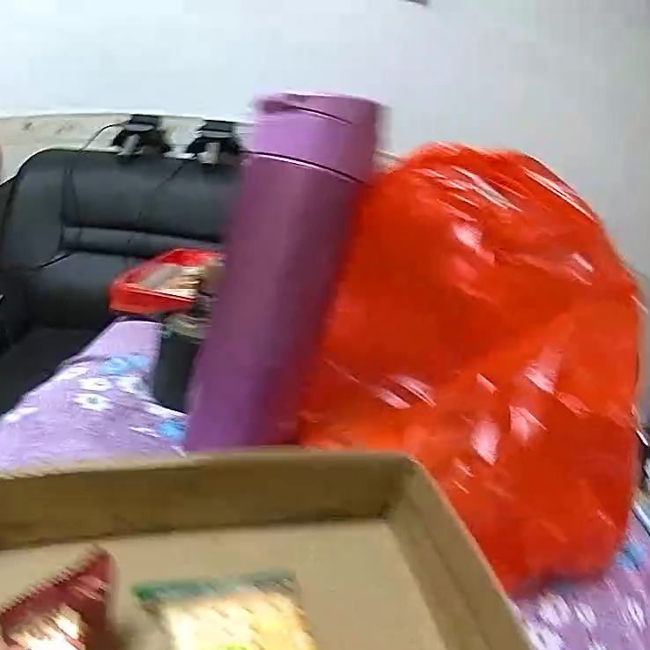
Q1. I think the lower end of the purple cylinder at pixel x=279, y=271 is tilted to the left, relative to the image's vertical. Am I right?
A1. yes

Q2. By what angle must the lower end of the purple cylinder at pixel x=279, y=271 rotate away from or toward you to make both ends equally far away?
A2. turn it 5° toward me

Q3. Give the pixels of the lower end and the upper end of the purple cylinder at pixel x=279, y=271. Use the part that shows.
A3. x=226, y=460 and x=330, y=88

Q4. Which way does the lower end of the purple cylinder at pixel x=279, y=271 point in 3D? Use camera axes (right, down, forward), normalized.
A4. [-0.31, 0.94, 0.15]

